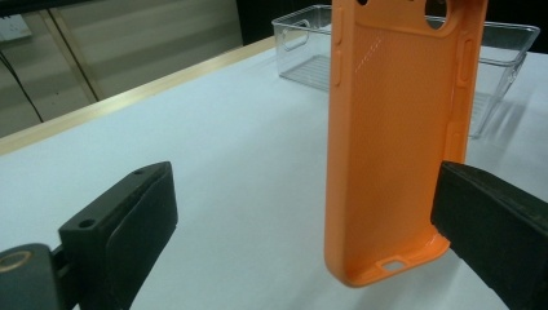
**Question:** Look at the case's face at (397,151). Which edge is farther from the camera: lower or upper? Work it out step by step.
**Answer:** Normal (right, down, forward): (0.38, 0.17, -0.91)
Result: Lower

